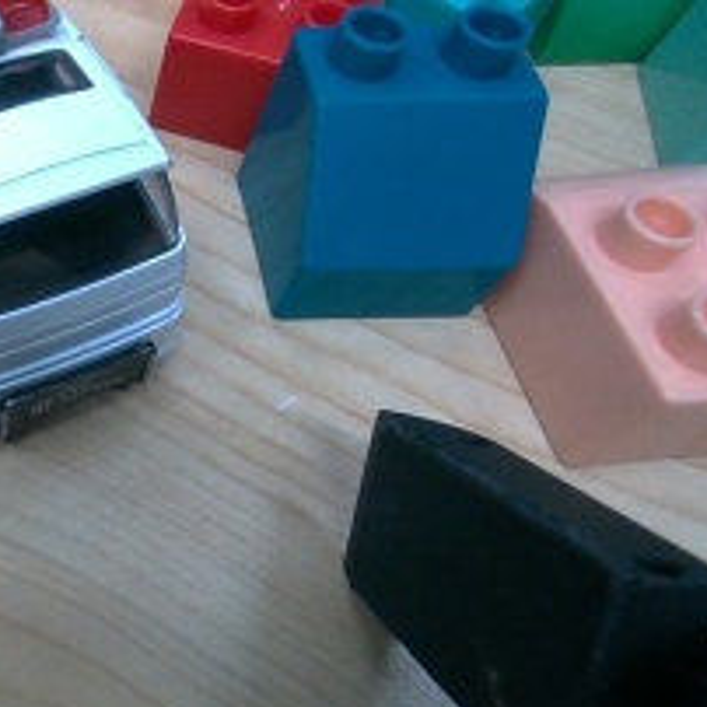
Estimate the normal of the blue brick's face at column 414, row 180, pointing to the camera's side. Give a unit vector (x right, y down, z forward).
[0.42, 0.23, -0.88]
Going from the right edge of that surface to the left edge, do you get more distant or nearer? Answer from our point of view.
nearer
